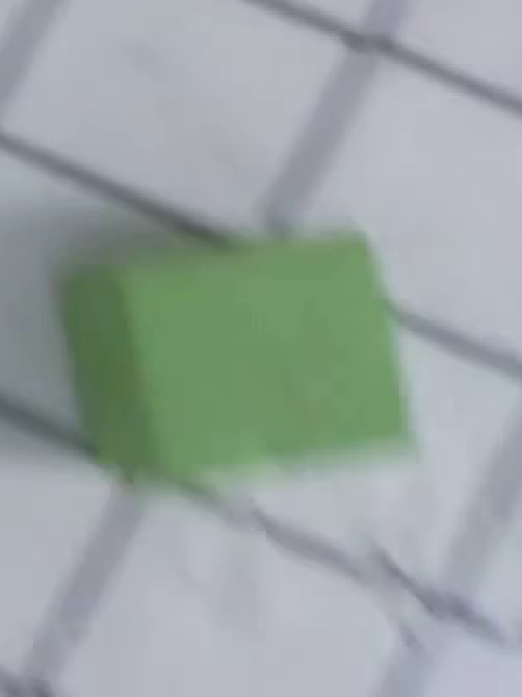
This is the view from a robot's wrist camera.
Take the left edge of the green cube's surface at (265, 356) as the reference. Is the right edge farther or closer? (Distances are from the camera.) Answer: Farther
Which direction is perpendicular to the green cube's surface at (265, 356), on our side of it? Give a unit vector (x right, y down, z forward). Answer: (0.33, 0.01, -0.95)
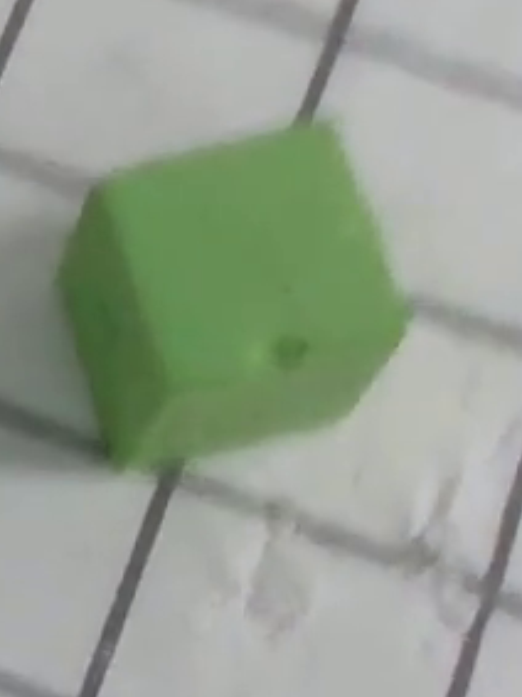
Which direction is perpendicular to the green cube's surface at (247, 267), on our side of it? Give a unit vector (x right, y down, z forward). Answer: (0.24, -0.35, -0.91)
